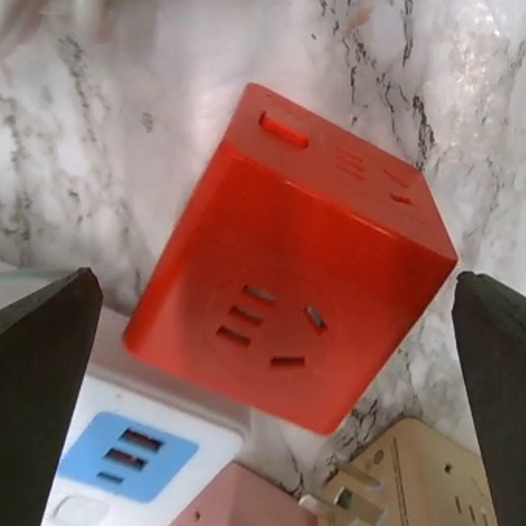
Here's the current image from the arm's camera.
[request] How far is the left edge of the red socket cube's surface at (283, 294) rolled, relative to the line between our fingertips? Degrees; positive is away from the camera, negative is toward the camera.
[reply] 0
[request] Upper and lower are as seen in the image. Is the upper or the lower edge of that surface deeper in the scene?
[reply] Lower
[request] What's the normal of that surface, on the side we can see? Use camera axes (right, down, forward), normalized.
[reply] [-0.07, 0.50, -0.86]
